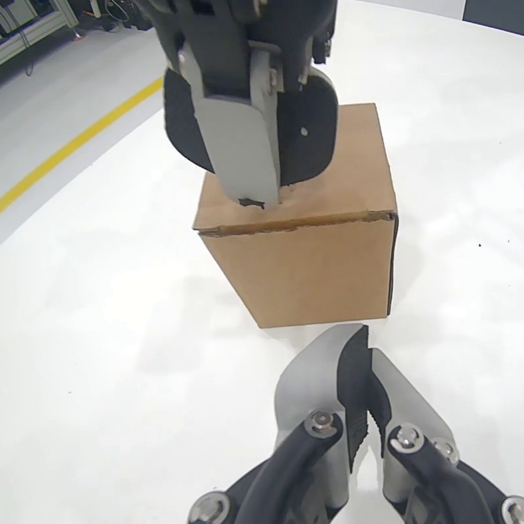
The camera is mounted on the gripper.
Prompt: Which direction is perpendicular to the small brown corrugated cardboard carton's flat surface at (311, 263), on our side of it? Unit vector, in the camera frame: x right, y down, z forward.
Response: (-0.08, 0.74, -0.67)

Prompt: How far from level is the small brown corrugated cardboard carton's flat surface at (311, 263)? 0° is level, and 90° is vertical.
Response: 88°

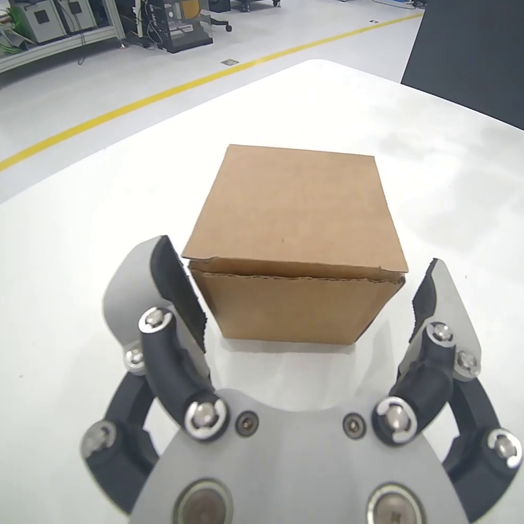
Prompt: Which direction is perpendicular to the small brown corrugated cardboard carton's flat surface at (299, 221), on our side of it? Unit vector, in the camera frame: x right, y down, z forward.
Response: (-0.05, -0.58, -0.81)

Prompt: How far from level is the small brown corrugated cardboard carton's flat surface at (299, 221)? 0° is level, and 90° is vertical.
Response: 3°

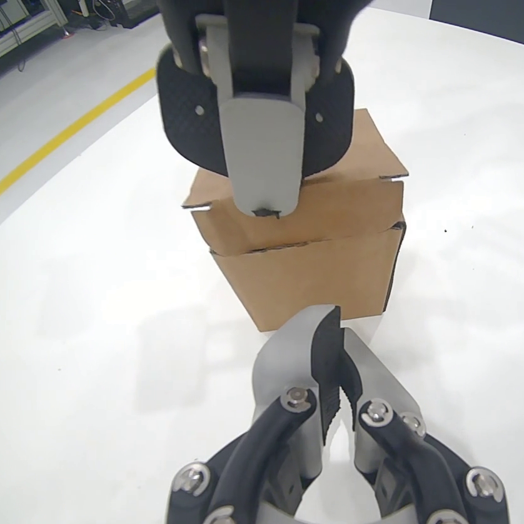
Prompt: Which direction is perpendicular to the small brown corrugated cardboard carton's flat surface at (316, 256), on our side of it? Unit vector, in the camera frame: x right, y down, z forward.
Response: (-0.02, 0.65, -0.76)

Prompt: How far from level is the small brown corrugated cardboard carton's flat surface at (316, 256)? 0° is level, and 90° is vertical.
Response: 78°

